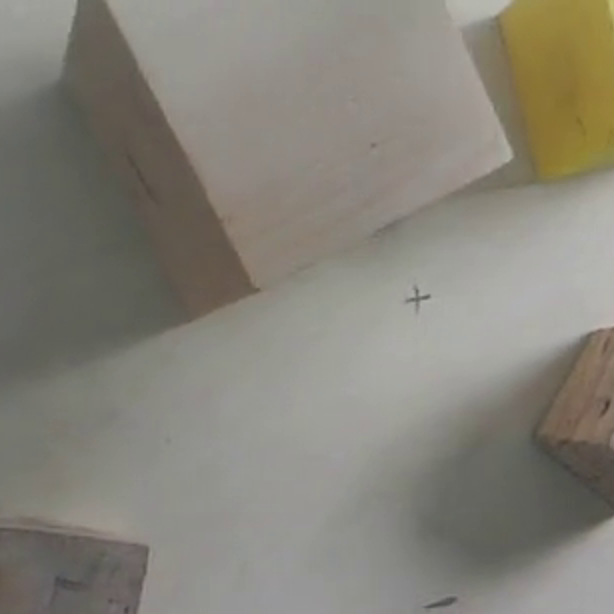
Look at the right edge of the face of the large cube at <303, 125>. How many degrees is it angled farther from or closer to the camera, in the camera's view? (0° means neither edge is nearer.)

farther by 19°

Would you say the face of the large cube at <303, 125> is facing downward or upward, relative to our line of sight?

up

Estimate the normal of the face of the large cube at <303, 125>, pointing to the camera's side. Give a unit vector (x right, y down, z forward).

[0.31, -0.09, -0.95]

